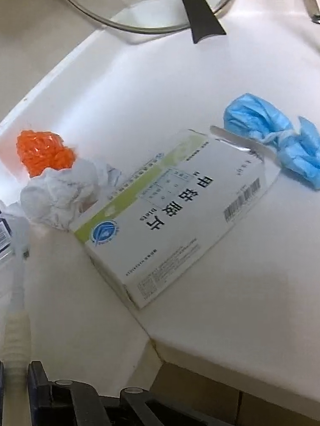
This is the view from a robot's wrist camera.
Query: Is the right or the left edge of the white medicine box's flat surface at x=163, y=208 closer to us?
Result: The right edge
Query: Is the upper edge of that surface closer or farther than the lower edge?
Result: Farther
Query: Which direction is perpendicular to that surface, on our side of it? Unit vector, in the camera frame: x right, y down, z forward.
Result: [-0.27, -0.67, -0.69]
